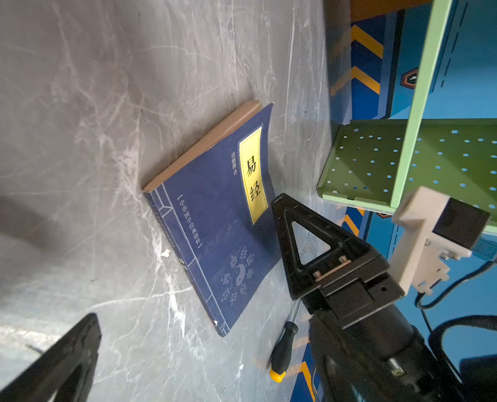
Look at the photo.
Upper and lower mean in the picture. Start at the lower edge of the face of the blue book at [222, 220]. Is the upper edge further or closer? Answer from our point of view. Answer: closer
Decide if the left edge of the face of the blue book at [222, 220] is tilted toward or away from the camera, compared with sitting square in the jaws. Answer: toward the camera
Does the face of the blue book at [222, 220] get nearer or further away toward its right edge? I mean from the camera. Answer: further away
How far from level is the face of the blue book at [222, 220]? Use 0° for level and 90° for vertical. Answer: 3°
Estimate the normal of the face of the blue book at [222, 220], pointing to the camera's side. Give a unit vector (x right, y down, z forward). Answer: [0.83, 0.24, -0.50]
